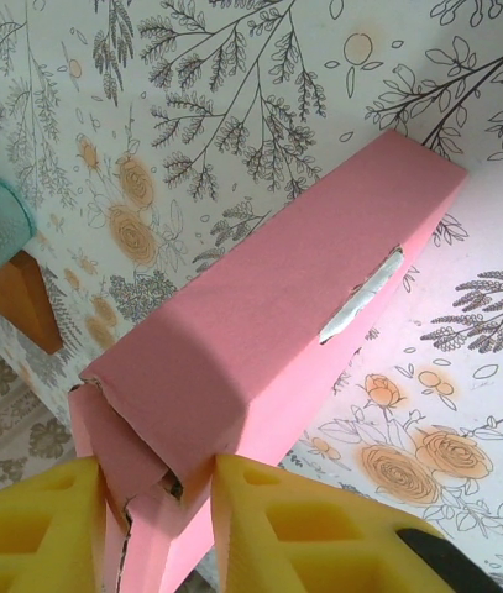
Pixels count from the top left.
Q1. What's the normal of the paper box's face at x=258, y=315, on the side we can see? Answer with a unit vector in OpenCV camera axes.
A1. [0.26, -0.57, -0.78]

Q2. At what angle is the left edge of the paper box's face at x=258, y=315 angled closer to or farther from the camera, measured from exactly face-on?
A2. Closer by 19 deg.

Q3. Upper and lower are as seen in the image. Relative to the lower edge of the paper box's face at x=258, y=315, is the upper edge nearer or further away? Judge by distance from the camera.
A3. Further away.

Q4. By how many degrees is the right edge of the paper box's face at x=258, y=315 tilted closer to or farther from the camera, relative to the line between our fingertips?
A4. Farther by 6 deg.

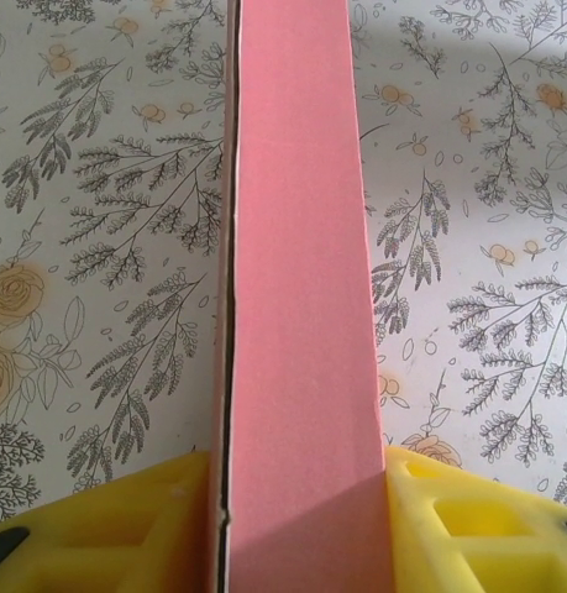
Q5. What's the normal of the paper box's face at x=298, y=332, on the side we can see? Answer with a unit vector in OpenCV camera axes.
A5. [0.17, -0.36, -0.92]

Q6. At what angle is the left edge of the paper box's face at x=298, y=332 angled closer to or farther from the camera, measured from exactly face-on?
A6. Closer by 12 deg.

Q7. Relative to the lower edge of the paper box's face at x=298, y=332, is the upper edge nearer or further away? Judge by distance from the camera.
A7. Further away.

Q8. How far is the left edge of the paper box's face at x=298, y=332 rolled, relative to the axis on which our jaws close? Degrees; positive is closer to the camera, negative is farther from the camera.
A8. 11

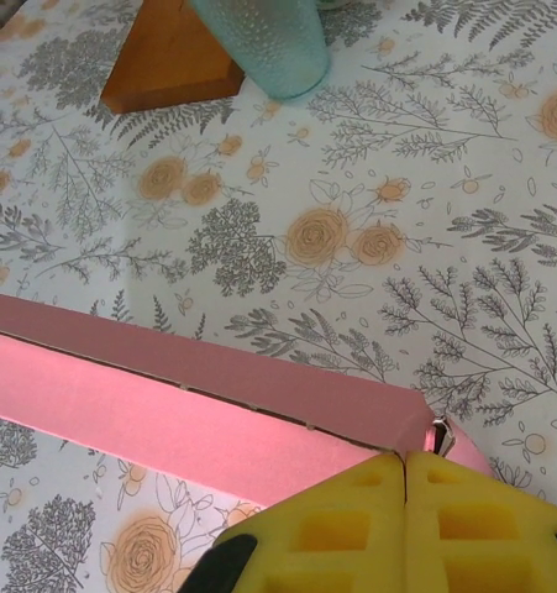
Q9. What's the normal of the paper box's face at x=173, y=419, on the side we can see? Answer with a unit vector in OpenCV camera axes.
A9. [-0.57, 0.12, -0.81]

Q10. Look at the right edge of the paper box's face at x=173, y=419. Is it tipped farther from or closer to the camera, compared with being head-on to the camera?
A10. Closer.

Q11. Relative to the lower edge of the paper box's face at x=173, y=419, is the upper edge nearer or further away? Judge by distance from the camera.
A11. Nearer.

